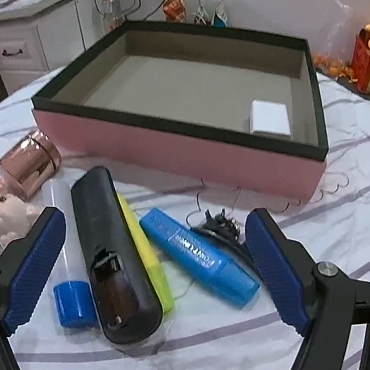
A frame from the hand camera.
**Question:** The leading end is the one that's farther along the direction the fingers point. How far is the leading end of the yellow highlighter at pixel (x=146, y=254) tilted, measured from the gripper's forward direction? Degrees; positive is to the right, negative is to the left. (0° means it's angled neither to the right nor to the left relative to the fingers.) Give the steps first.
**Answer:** Ends: upper (x=120, y=194); lower (x=174, y=313)
Axis, lower to upper (right, down, forward): (-0.44, -0.70, 0.56)
Fingers: (-0.10, -0.41, 0.91)
Result: -24

